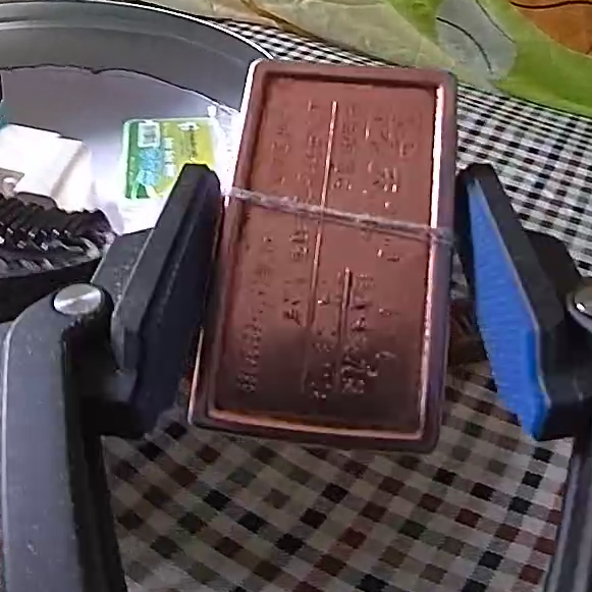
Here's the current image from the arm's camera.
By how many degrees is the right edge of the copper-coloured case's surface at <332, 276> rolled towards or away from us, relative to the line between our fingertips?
2° towards us.
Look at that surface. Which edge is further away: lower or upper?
The upper edge.
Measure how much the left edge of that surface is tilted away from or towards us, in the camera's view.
2° away from us.
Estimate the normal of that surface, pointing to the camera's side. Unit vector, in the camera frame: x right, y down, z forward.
x=-0.09, y=-0.19, z=-0.98
